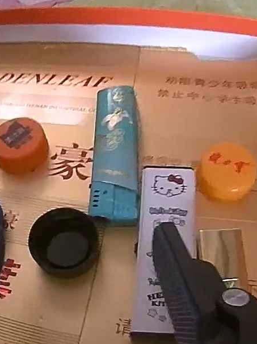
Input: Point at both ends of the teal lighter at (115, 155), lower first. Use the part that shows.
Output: (113, 224) and (116, 86)
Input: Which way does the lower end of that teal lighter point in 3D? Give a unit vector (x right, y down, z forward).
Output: x=0.01, y=0.84, z=-0.55
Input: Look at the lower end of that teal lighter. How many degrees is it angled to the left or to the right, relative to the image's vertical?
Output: 1° to the left
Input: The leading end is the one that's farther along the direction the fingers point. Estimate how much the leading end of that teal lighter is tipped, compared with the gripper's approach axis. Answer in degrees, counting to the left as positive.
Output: -5
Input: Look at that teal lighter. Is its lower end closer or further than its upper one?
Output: closer
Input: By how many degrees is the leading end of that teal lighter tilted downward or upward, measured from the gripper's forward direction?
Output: 37° upward
